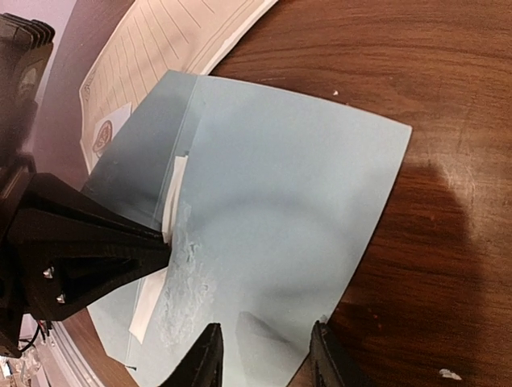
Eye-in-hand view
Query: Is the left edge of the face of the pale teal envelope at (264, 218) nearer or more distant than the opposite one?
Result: more distant
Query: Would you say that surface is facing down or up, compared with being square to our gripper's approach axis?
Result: up
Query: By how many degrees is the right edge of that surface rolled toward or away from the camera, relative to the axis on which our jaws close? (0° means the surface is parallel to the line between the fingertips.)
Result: toward the camera by 31 degrees
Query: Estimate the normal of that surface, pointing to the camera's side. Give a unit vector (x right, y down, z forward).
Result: [-0.54, -0.07, -0.84]
